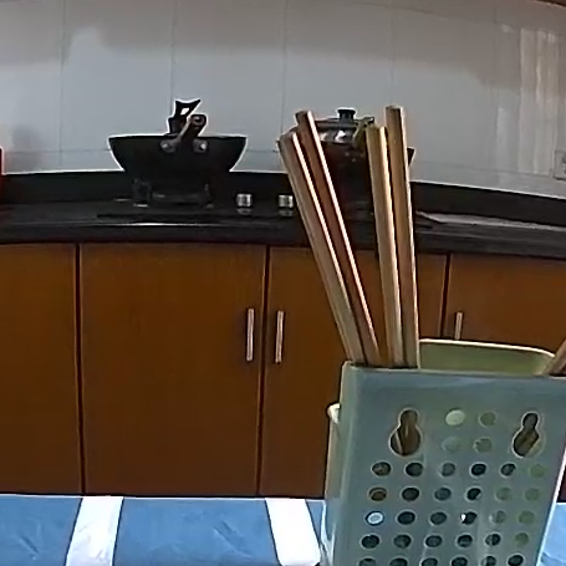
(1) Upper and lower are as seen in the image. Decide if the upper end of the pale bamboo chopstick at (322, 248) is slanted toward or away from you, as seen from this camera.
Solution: toward
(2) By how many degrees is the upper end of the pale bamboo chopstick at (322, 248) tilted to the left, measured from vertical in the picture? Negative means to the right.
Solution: 18
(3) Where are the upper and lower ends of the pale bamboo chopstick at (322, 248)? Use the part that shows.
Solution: (284, 134) and (357, 364)
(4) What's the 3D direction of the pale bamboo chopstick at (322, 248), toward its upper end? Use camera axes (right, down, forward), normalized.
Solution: x=-0.29, y=-0.85, z=-0.43
